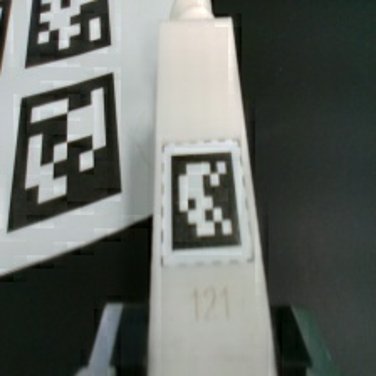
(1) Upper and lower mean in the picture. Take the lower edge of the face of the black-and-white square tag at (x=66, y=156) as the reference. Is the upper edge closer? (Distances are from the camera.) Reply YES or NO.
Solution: NO
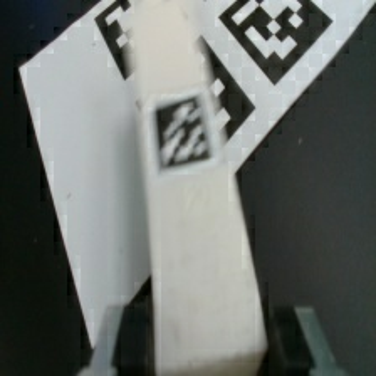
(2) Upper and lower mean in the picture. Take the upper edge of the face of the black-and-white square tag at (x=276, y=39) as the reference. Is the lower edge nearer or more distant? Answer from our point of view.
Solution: nearer
